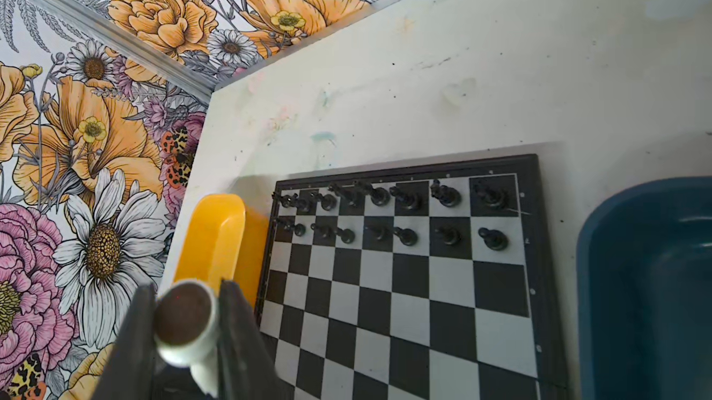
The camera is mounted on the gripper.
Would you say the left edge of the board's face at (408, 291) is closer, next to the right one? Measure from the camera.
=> Nope
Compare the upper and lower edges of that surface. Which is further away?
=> The upper edge
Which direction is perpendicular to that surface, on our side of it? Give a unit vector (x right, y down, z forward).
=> (-0.58, -0.30, -0.76)
